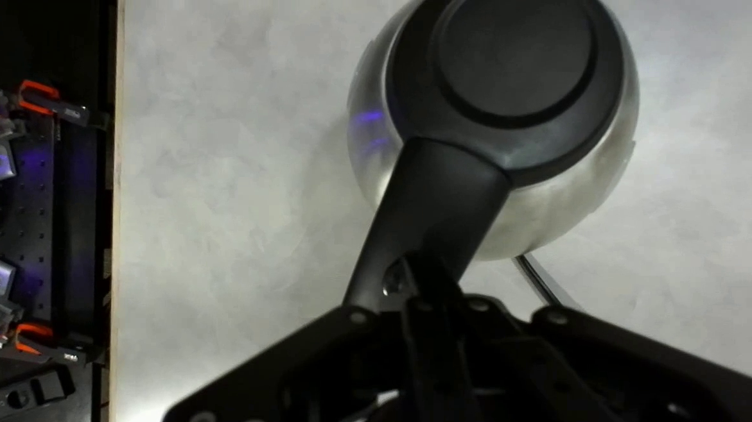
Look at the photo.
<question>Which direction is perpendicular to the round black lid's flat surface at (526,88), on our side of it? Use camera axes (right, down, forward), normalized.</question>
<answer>[-0.07, -0.15, -0.99]</answer>
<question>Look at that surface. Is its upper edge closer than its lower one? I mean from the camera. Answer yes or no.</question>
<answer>No.</answer>
